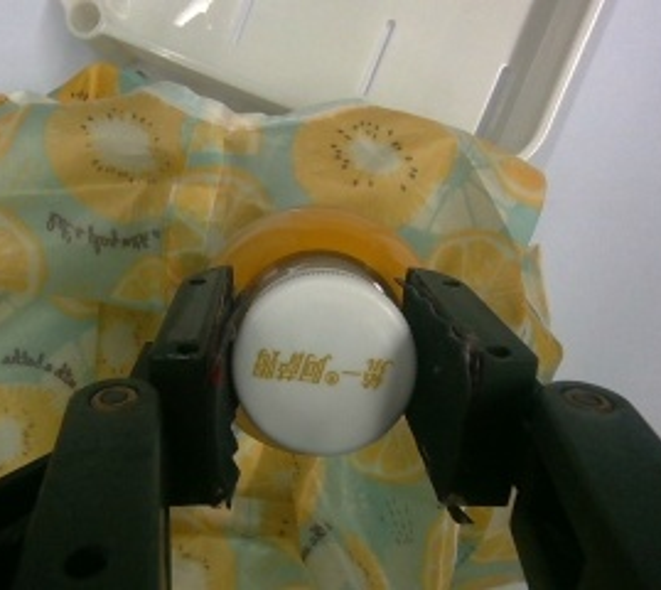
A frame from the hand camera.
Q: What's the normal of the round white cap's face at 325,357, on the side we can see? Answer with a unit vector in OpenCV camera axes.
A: (0.09, 0.15, -0.98)
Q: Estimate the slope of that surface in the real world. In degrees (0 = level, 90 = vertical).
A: 6°
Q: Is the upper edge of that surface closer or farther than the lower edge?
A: Closer
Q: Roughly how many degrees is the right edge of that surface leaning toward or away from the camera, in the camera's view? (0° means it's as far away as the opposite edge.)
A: 5° away
